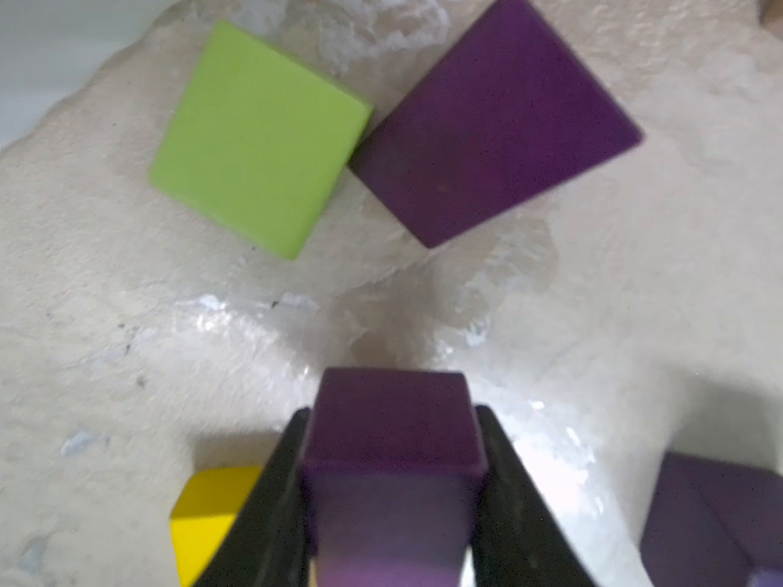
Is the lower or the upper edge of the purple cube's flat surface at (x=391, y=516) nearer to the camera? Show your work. Normal (right, down, forward): (-0.01, 0.61, -0.79)
Result: upper
